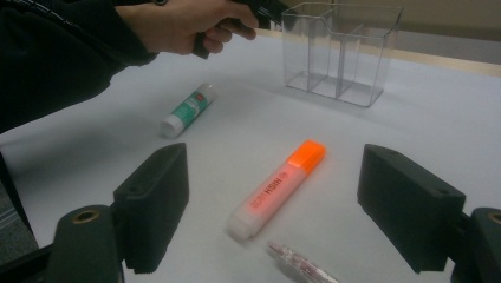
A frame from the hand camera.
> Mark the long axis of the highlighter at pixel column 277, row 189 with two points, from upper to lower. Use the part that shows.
column 320, row 143 and column 232, row 235
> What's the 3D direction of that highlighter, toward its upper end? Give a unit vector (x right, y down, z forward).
(0.65, -0.52, 0.55)
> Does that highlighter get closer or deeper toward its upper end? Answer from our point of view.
Deeper
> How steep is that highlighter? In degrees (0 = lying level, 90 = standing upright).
1 degree
